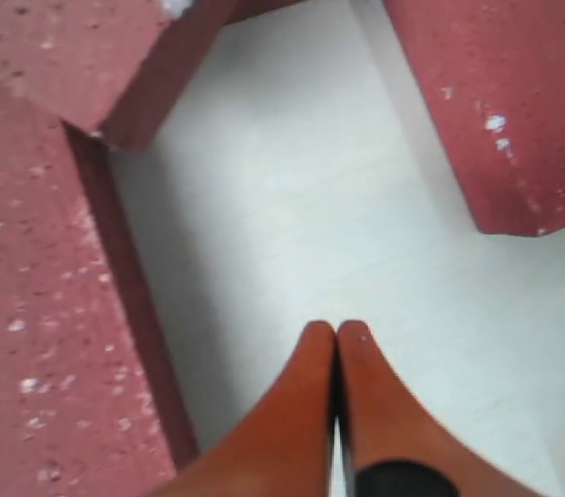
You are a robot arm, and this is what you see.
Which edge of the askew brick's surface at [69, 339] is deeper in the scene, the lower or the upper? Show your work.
Normal (right, down, forward): x=0.10, y=0.08, z=-0.99
Result: The lower edge.
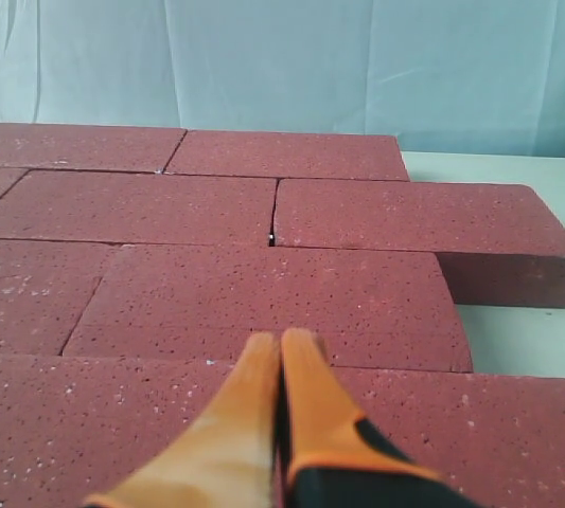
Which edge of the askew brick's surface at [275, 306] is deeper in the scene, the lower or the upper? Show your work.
Normal (right, down, forward): x=0.00, y=-0.82, z=-0.57
Result: The upper edge.
